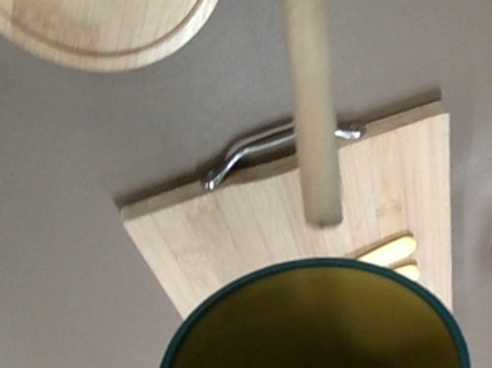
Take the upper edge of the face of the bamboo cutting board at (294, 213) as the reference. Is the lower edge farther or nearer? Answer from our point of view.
farther
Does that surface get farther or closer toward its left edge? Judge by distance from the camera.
closer
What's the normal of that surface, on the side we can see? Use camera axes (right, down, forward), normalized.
(0.20, 0.61, -0.77)
